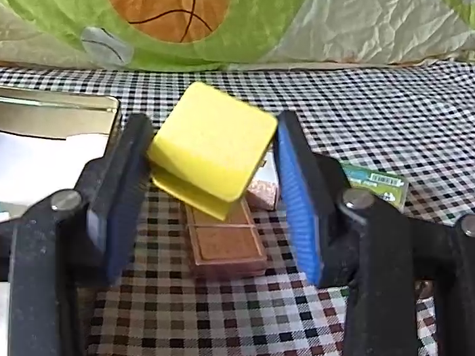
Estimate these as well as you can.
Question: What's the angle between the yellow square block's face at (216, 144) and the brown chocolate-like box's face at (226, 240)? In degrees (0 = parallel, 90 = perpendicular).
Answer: 37°

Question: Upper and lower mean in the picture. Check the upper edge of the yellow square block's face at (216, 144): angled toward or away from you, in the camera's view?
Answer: away from me

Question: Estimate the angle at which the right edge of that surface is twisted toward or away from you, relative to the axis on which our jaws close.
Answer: 0°

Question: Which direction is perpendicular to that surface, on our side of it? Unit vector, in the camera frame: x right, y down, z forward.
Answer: (0.06, -0.29, -0.96)

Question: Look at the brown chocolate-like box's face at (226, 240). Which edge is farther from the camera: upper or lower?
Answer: the upper edge

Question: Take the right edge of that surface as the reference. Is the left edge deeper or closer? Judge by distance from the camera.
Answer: closer

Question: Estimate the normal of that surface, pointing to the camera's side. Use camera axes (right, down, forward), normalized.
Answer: (0.14, -0.80, -0.59)

